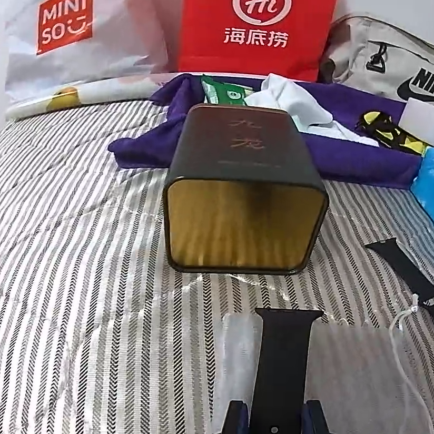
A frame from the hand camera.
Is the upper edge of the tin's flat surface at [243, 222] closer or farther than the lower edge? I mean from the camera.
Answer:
closer
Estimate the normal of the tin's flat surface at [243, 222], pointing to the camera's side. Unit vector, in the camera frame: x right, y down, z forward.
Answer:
x=0.02, y=0.60, z=-0.80
